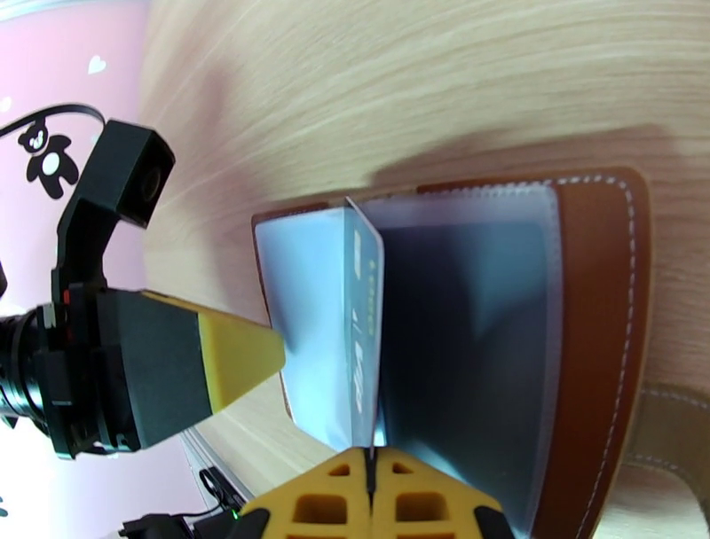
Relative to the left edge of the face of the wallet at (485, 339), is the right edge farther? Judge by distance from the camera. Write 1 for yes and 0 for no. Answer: 0
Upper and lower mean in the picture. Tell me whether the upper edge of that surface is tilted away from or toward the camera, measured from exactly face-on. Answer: toward
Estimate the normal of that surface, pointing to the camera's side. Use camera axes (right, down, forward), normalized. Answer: [-0.74, 0.09, -0.66]
